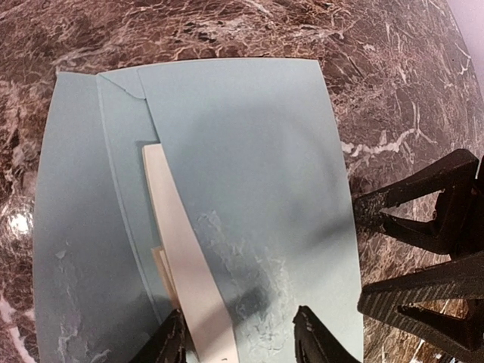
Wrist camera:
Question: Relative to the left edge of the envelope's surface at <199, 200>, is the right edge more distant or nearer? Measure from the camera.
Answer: more distant

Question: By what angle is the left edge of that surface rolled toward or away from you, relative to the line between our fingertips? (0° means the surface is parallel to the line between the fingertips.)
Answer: 23° toward me

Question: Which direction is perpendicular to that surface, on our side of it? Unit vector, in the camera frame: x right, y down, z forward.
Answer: [0.41, -0.04, -0.91]

